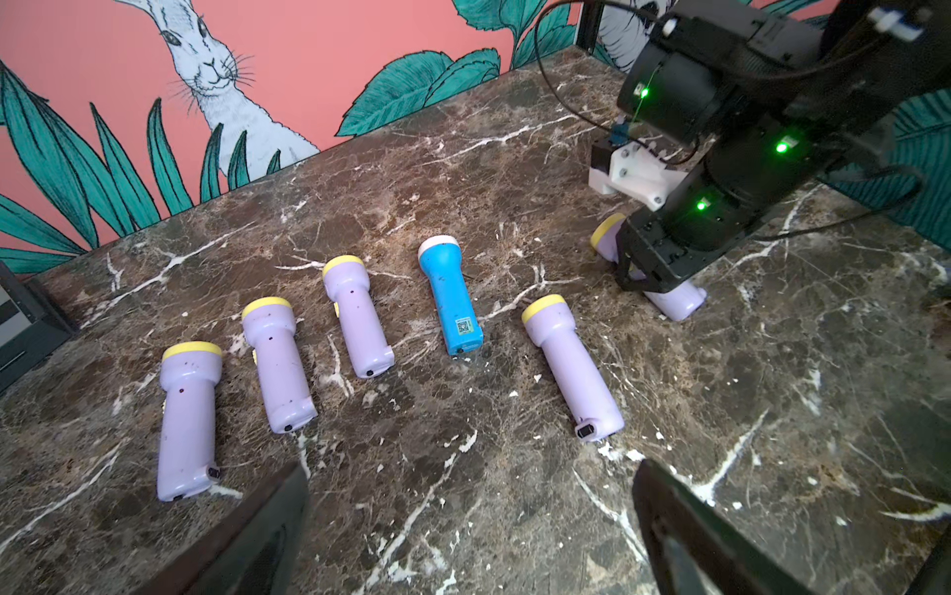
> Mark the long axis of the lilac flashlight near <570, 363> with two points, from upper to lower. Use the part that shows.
<537, 299> and <607, 436>
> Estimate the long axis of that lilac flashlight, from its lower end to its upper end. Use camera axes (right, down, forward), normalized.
x=-0.36, y=-0.81, z=0.46
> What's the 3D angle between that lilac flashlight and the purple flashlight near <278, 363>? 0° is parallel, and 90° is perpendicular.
8 degrees
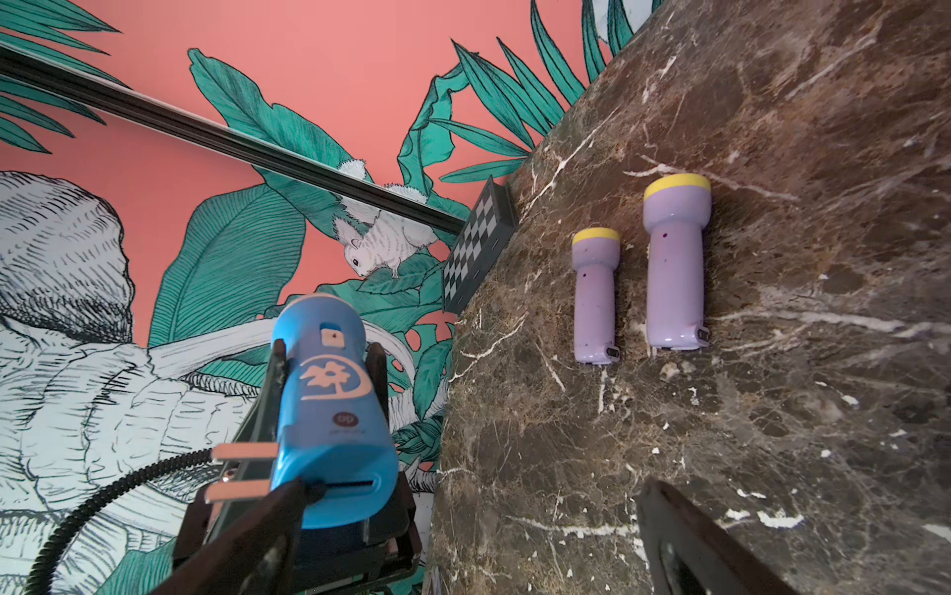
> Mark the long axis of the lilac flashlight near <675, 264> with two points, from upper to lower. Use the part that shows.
<676, 174> and <674, 349>
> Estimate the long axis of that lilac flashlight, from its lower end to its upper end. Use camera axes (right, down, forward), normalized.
x=0.10, y=-0.98, z=0.17
